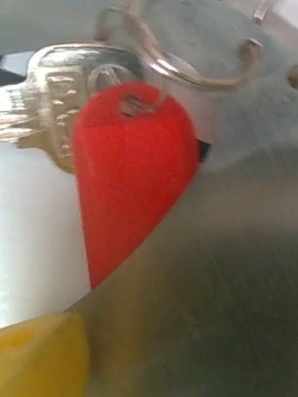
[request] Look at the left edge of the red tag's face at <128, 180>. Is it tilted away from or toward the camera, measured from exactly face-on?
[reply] away
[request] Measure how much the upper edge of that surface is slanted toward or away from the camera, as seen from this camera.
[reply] 10° toward
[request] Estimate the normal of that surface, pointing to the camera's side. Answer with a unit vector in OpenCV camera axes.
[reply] x=-0.10, y=0.20, z=-0.98
